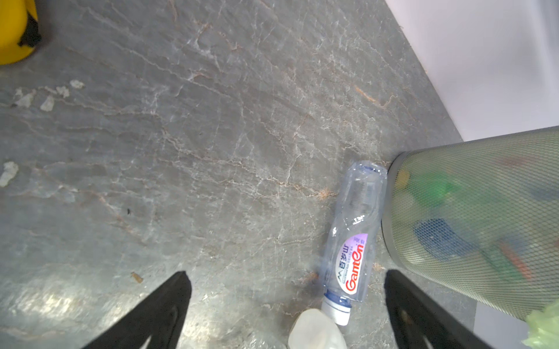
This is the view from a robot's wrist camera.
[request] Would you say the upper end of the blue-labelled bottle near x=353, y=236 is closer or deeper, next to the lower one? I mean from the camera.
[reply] Deeper.
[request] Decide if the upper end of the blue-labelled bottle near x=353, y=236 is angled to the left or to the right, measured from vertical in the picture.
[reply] Right.
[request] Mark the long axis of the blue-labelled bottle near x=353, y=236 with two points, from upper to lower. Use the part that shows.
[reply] x=370, y=162 and x=333, y=322
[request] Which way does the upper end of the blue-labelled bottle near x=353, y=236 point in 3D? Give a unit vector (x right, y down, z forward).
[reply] x=0.35, y=-0.89, z=0.28
